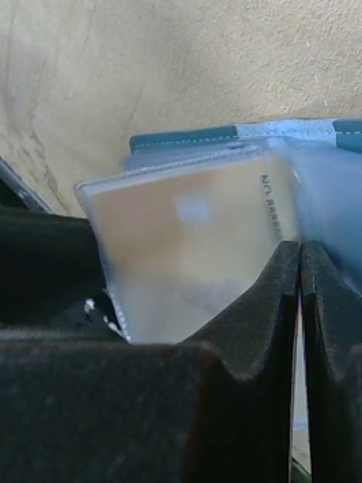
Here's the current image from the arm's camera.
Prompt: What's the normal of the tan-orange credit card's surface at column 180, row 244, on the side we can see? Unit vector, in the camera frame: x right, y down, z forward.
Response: x=-0.08, y=0.37, z=-0.92

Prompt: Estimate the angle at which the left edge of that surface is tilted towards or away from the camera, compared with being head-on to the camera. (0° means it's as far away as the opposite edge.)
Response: Away by 5 degrees

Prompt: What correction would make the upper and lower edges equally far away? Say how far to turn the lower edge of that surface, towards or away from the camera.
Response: Turn it towards the camera by 22 degrees

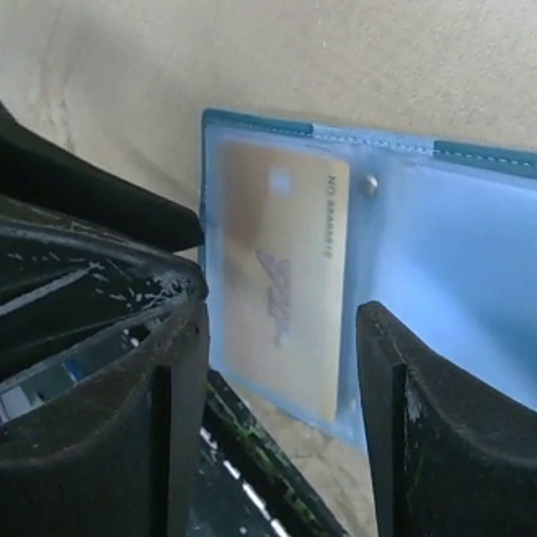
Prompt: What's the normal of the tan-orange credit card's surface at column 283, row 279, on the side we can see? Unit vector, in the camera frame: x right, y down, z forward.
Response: x=-0.75, y=0.23, z=-0.62

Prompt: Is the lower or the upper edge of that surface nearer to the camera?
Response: Upper

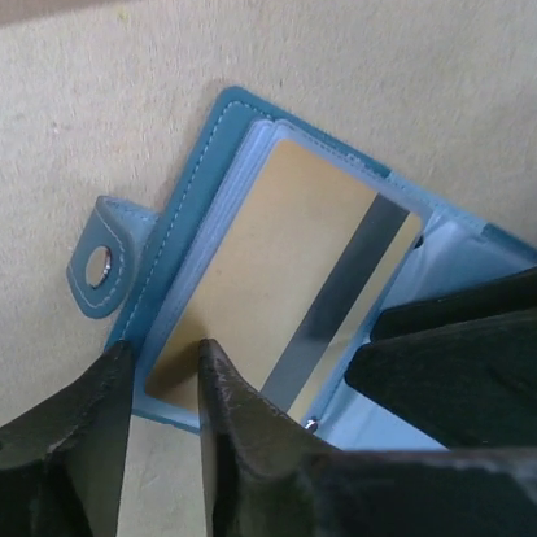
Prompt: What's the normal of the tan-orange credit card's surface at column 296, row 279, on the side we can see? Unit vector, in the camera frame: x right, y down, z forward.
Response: x=0.37, y=0.31, z=-0.88

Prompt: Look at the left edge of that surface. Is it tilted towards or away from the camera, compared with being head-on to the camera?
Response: Towards

